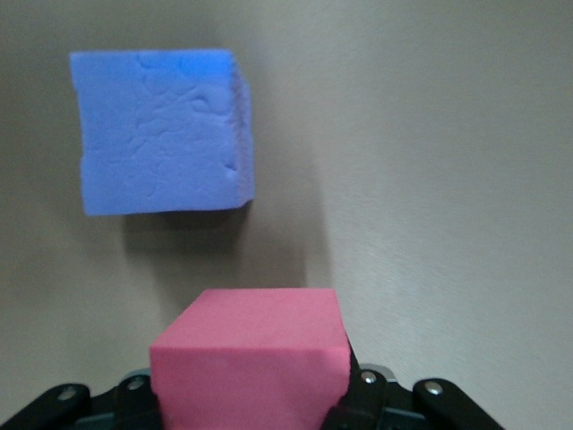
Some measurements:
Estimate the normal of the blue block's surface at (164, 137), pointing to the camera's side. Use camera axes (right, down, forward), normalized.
x=0.01, y=0.10, z=-0.99

